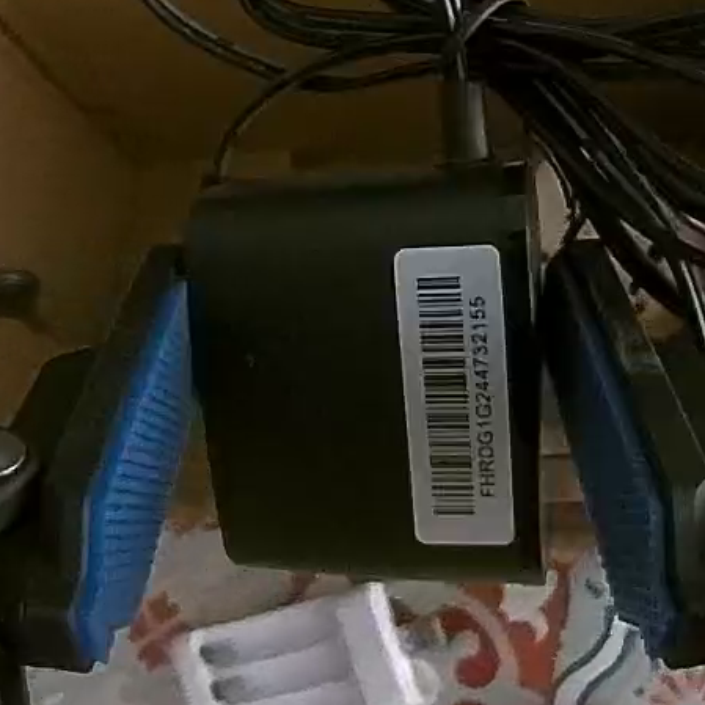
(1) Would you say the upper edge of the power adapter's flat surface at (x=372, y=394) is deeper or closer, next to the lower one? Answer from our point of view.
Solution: Closer
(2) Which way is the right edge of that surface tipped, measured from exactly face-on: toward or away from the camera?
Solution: Toward
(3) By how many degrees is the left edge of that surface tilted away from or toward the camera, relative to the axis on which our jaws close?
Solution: Away by 11°
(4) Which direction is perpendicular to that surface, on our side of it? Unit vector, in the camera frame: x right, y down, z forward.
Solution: [-0.20, 0.36, -0.91]
